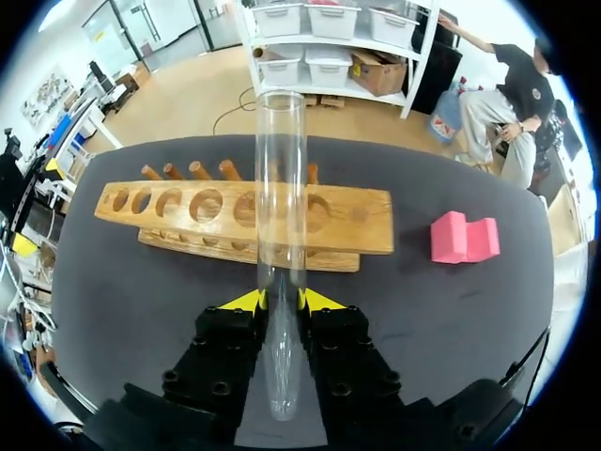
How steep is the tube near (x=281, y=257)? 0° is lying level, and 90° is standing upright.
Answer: 19°
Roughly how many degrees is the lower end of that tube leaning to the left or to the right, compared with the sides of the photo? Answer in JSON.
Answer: {"direction": "right", "degrees": 1}
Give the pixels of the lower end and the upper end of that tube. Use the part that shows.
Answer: (x=285, y=420) and (x=281, y=90)
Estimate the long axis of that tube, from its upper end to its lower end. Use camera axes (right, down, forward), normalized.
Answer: (0.01, 1.00, -0.01)
